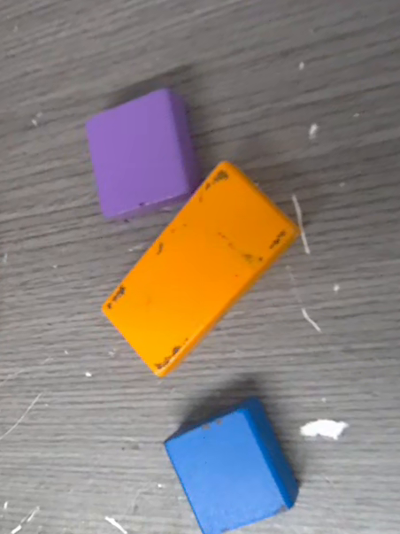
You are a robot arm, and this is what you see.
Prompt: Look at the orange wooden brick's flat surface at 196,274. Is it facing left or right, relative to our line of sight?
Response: Left.

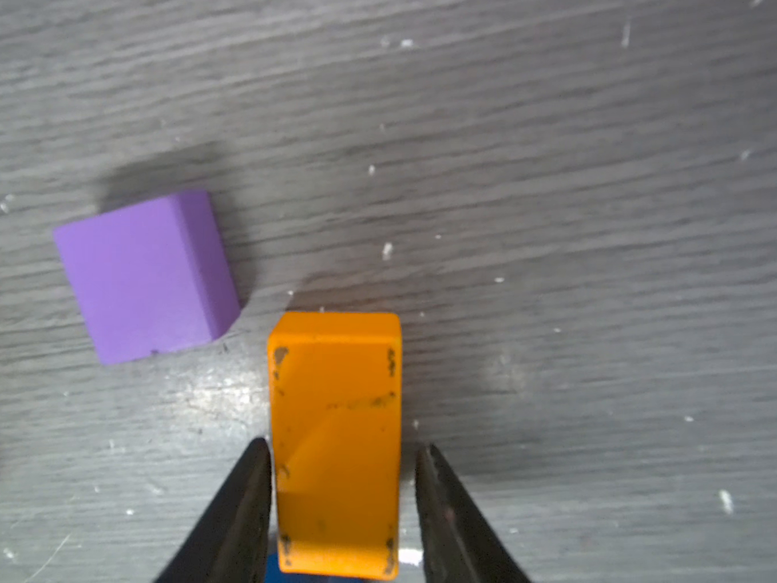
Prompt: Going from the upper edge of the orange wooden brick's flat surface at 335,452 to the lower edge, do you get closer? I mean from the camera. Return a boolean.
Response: False

